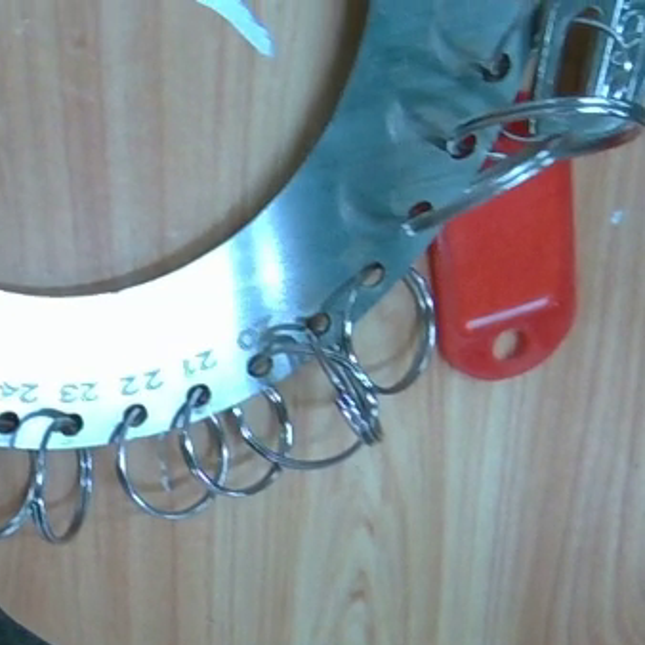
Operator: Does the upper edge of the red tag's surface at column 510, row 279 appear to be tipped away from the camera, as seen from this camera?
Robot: no
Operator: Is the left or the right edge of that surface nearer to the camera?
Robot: left
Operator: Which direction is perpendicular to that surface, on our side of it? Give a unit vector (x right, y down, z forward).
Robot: [0.46, 0.26, -0.85]
